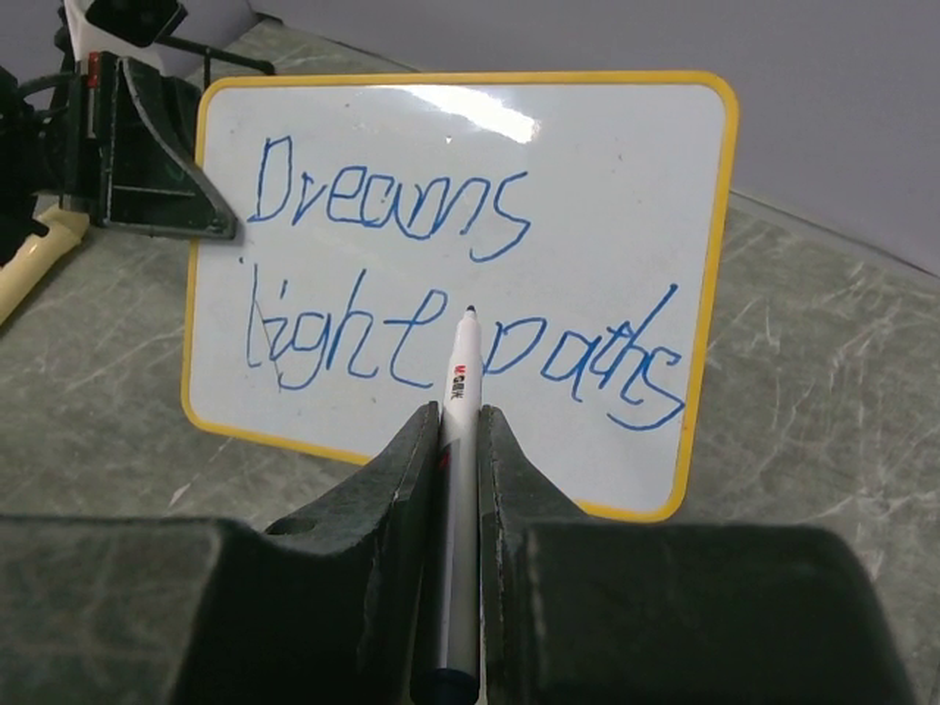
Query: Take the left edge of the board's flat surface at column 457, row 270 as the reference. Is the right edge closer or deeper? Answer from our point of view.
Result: Closer
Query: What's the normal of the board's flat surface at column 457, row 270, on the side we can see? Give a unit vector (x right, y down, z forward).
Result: x=-0.31, y=0.03, z=-0.95
